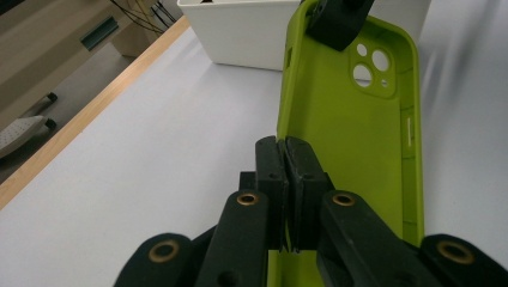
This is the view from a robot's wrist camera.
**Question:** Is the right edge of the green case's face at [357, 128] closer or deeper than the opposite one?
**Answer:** Deeper

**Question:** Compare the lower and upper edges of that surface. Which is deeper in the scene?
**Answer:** Upper

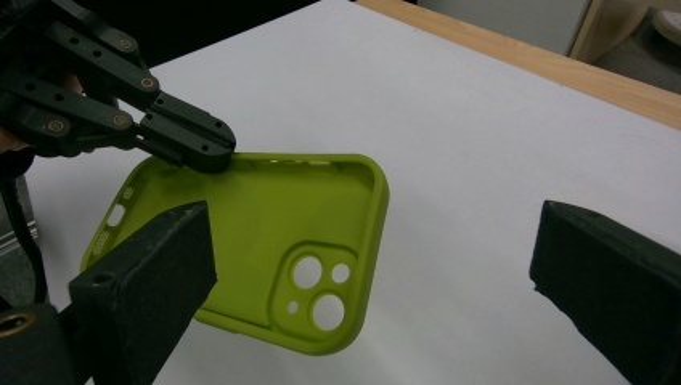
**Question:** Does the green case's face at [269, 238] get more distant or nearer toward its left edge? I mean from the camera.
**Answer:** More distant

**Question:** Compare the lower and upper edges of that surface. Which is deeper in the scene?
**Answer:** Upper

